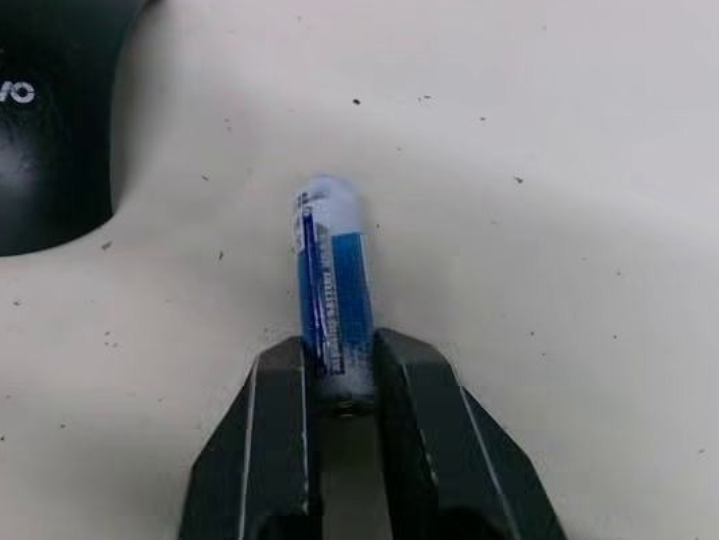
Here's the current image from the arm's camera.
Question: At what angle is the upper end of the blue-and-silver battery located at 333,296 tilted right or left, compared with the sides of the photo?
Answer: Left by 4 degrees.

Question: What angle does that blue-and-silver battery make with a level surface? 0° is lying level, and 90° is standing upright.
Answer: 1 degree.

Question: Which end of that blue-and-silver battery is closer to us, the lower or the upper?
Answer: Lower.

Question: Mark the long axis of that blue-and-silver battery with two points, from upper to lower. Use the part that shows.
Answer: 324,175 and 342,415

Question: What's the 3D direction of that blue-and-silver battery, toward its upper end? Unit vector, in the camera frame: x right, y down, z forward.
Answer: [-0.09, -0.83, 0.55]

